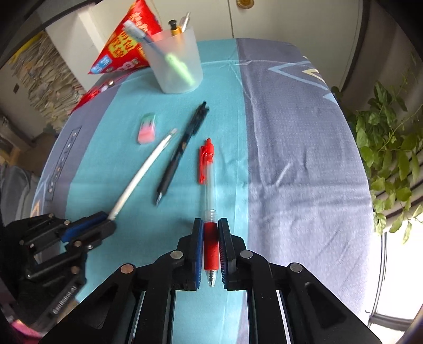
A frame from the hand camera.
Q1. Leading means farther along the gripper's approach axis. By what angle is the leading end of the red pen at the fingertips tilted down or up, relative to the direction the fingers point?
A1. Up by 44 degrees

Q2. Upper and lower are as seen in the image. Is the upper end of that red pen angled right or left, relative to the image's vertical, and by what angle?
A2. Left by 3 degrees

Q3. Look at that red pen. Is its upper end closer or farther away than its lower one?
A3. Farther away

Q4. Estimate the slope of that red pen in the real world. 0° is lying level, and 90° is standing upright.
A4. 7 degrees

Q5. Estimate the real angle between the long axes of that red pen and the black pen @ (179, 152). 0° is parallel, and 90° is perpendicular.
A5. 24 degrees

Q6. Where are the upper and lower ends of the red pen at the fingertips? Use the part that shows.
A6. (206, 138) and (213, 286)

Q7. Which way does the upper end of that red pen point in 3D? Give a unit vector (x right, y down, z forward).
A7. (-0.05, -0.82, 0.56)

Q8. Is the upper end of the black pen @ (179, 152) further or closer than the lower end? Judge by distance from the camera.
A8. Further

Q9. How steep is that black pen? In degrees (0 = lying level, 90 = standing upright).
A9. 1 degree

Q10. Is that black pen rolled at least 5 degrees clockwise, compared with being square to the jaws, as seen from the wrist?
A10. Yep

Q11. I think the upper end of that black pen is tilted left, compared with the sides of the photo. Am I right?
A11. Nope

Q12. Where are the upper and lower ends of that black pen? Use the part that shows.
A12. (206, 102) and (155, 205)

